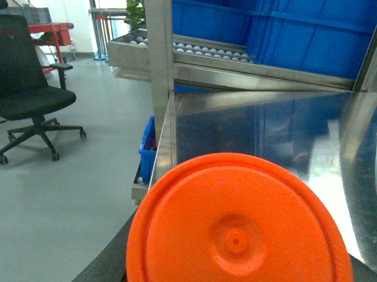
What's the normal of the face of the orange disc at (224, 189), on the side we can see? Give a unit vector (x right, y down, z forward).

x=-0.08, y=-0.15, z=-0.99

